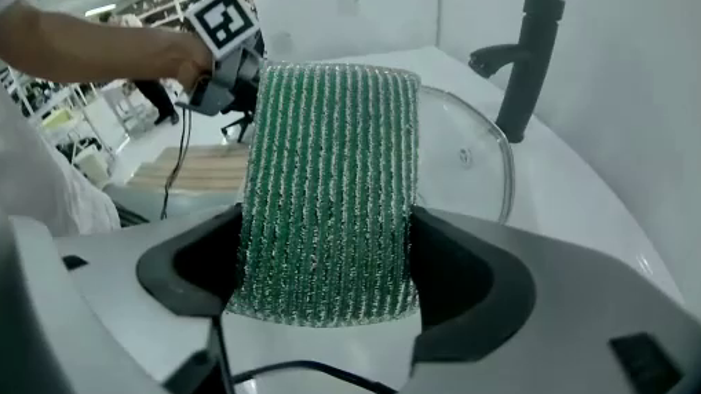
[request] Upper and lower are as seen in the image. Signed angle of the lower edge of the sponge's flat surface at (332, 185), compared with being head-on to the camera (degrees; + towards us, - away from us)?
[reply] -2
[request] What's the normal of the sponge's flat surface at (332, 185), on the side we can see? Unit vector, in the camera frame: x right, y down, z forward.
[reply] (0.21, 0.08, -0.97)
